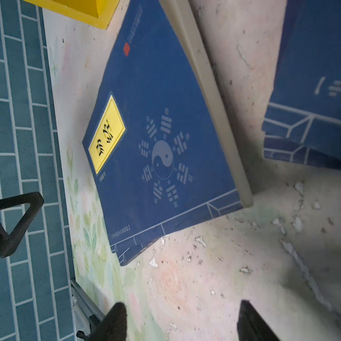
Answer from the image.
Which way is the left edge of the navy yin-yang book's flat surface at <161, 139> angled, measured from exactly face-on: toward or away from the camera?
away from the camera
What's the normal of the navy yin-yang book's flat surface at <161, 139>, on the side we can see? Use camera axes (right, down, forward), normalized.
(-0.78, 0.13, -0.61)
